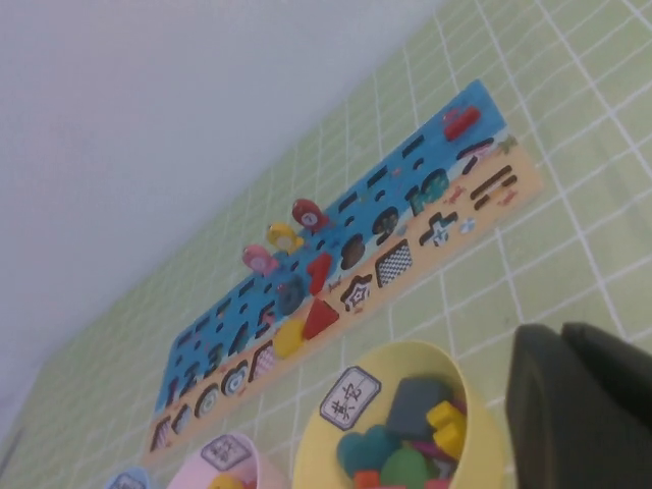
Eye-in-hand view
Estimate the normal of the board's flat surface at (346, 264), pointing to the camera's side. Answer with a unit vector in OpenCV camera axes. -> x=-0.72, y=-0.54, z=-0.44
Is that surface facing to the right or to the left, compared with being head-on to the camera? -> to the left
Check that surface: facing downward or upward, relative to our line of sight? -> upward
